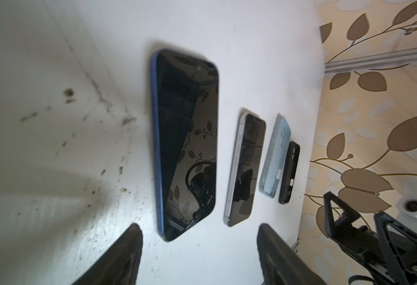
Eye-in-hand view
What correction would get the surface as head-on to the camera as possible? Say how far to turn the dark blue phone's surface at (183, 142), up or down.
Turn it up by 11°.
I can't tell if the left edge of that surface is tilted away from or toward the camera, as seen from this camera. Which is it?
Toward.
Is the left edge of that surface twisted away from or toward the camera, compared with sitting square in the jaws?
Toward.
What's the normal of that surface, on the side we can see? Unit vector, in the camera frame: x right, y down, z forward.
[0.74, 0.15, -0.66]
